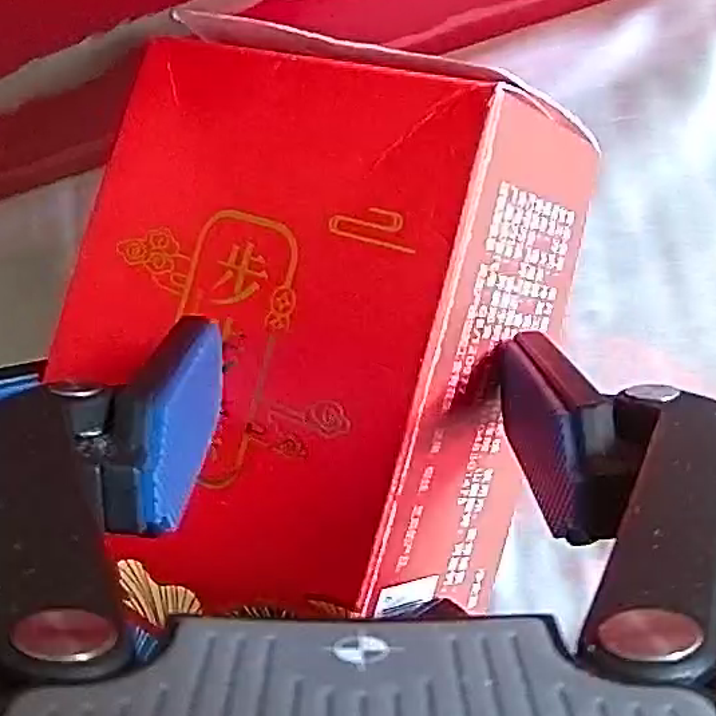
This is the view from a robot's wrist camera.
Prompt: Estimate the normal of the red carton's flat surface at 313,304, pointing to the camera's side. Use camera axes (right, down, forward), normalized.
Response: (-0.46, -0.11, -0.88)

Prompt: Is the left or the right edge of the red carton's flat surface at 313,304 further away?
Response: left

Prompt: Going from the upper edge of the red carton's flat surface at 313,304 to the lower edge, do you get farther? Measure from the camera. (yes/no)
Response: no

